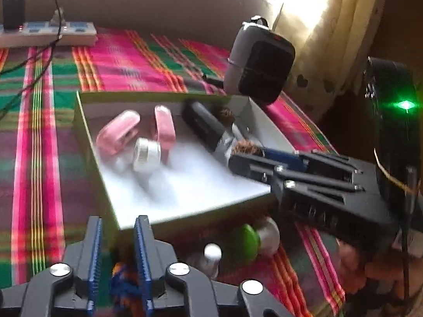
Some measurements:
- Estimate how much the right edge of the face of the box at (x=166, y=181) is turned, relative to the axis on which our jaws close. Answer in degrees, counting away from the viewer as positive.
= 10
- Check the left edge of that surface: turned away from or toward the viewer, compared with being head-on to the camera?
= toward the viewer
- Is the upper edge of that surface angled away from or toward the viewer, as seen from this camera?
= away from the viewer
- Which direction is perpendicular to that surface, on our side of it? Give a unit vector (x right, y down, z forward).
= (0.45, -0.66, -0.61)
